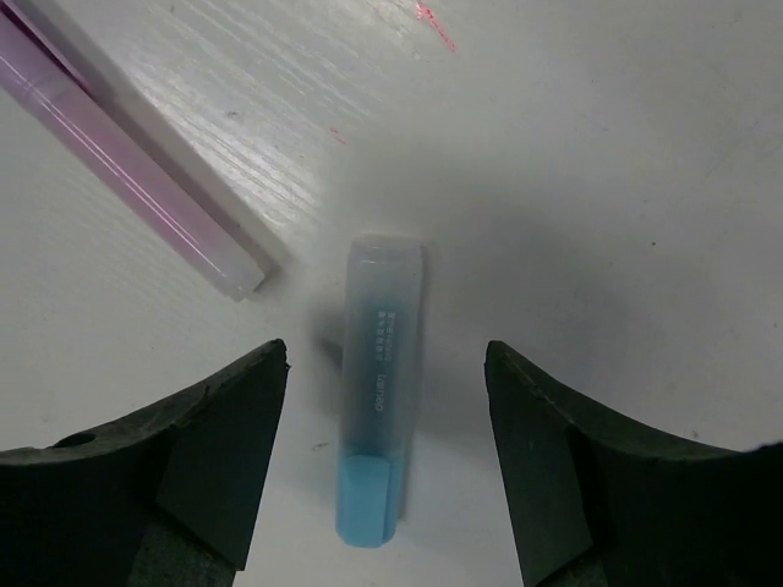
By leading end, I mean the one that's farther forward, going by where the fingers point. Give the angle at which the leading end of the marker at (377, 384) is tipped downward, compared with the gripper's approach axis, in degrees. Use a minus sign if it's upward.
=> -53
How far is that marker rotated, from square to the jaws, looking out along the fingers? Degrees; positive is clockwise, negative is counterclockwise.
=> 5
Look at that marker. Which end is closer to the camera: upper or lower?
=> Upper.
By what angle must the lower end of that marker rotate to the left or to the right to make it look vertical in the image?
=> Turn it right by 4 degrees.
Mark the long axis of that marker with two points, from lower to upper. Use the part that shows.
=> (367, 547) and (386, 237)
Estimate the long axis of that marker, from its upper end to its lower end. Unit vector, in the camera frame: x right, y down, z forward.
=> (-0.06, 0.97, 0.24)
